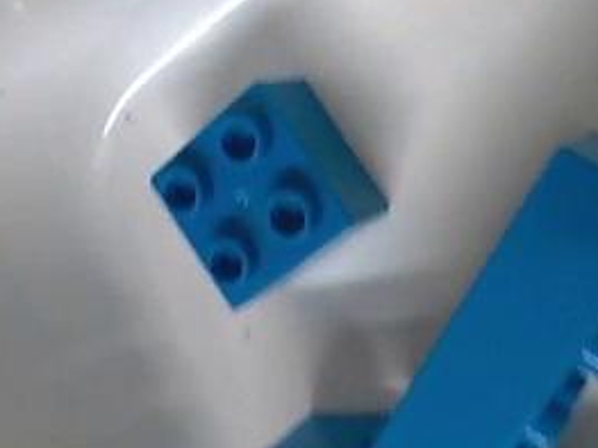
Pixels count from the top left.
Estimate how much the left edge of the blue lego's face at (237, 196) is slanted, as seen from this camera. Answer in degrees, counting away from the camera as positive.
24
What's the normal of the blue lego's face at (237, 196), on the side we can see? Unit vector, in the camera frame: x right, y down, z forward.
[-0.34, 0.14, -0.93]
